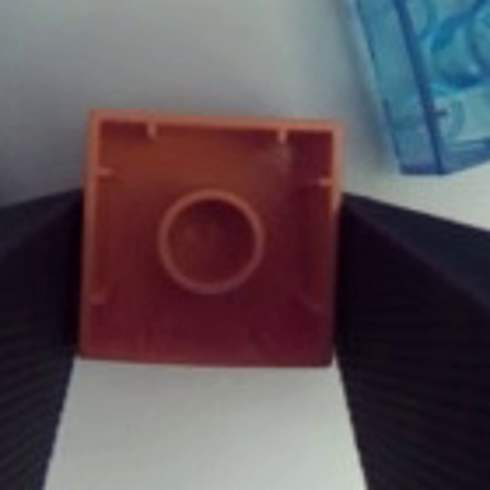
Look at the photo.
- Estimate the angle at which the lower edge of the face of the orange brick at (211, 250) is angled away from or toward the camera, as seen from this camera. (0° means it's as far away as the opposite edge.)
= Away from the camera by 5 deg
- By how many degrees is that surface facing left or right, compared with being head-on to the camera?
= Right by 2 deg
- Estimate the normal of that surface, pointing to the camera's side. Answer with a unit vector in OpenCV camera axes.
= [0.07, 0.09, -0.99]
